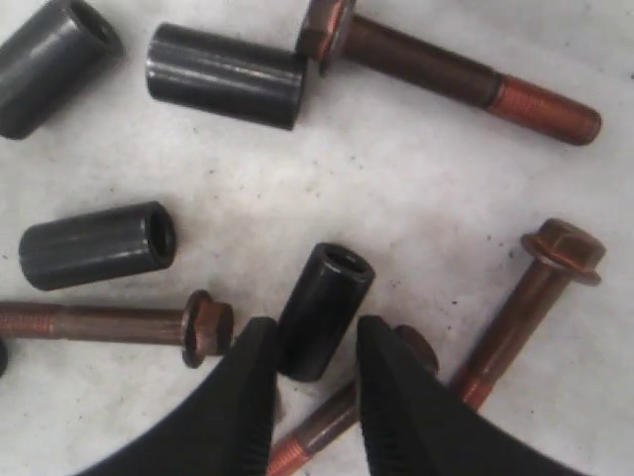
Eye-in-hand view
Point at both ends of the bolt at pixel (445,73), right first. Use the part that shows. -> (599,131) and (304,19)
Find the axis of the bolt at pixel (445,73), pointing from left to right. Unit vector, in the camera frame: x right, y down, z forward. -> [0.94, 0.29, 0.16]
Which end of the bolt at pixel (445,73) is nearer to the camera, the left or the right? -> Left
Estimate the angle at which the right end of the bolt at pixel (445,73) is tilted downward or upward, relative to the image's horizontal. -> 21° down
